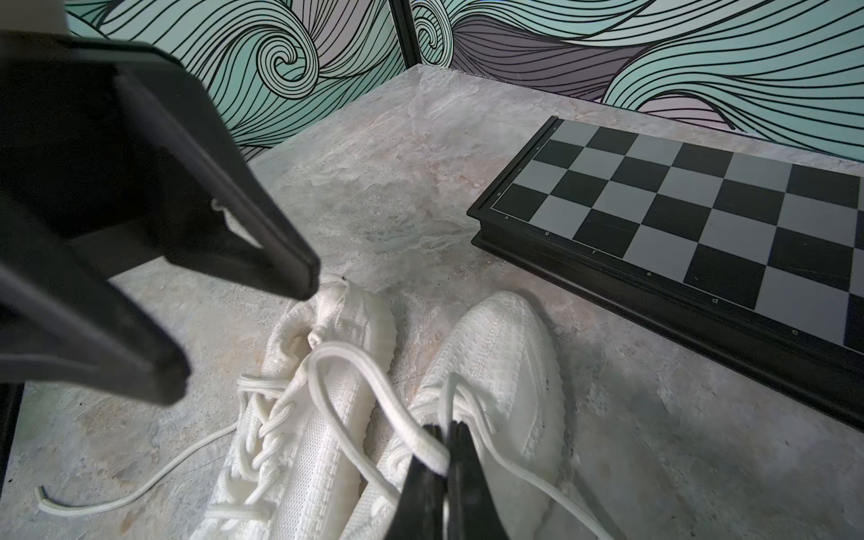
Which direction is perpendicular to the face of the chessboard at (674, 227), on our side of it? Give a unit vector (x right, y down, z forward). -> (-0.22, -0.60, -0.77)
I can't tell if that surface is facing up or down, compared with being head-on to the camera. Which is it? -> Up.
